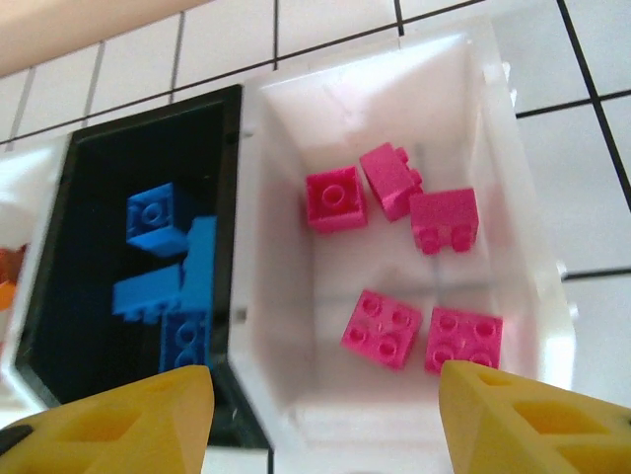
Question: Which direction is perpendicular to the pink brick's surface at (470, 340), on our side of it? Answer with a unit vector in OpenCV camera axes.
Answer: (-0.31, -0.38, -0.87)

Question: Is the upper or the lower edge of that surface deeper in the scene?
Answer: Upper.

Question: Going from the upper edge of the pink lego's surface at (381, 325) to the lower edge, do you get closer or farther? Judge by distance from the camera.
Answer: Closer.

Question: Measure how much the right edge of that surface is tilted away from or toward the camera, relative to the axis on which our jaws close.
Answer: Toward by 16°.

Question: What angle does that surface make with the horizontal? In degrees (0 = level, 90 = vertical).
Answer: 3°.

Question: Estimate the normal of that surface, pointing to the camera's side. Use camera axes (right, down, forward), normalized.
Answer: (-0.29, -0.39, -0.87)

